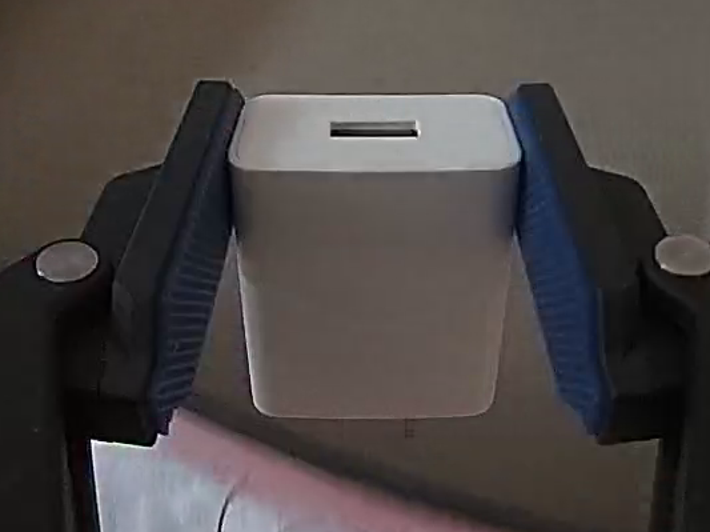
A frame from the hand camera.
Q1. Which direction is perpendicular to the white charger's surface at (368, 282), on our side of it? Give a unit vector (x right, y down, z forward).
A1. x=0.00, y=0.65, z=-0.76

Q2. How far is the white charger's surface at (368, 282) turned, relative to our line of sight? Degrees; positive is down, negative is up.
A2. 42

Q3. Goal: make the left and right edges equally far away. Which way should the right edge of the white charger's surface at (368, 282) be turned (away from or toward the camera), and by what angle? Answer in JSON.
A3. {"turn": "toward", "degrees": 1}

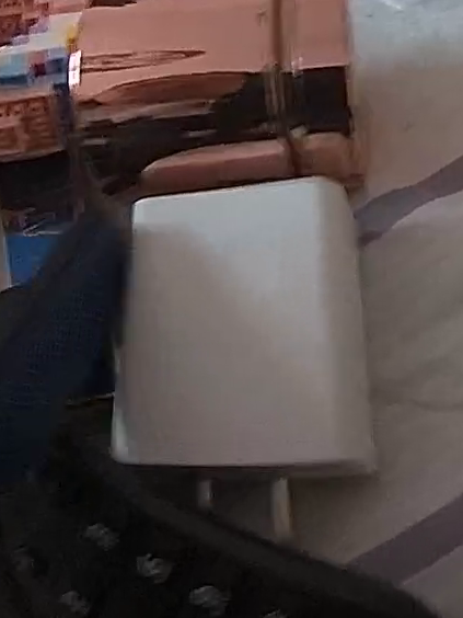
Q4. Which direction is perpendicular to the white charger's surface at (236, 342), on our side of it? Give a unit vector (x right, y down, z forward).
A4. x=-0.24, y=-0.38, z=-0.89

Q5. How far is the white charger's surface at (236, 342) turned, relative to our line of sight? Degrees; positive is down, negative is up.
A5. -20

